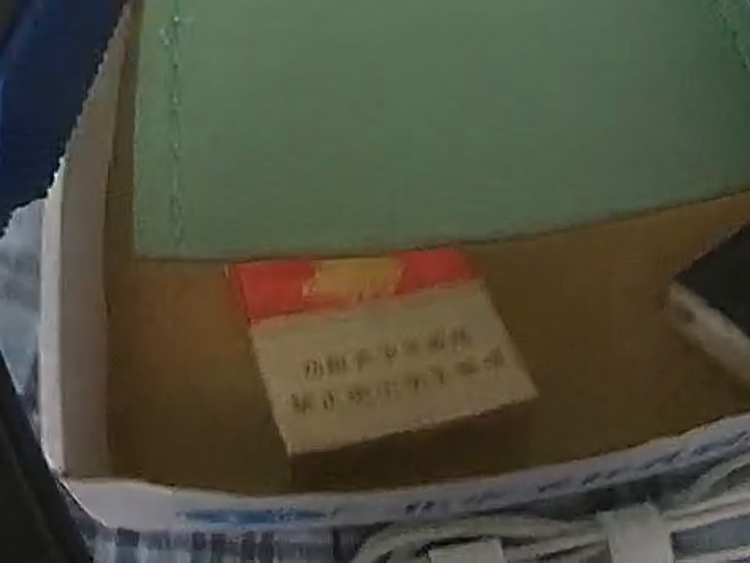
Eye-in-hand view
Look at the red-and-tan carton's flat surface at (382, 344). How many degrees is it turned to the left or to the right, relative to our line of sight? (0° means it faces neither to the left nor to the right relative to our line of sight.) 3° to the right
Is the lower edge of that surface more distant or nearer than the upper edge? Nearer
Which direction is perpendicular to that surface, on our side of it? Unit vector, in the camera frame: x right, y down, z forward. [0.05, -0.50, -0.87]
